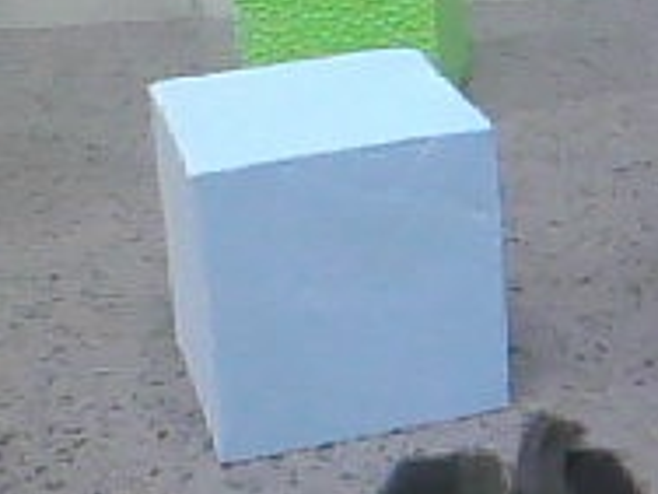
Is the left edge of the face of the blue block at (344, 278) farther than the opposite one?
No
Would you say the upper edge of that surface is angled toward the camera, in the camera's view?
Yes
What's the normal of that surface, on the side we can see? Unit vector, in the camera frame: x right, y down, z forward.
[0.23, 0.36, -0.90]
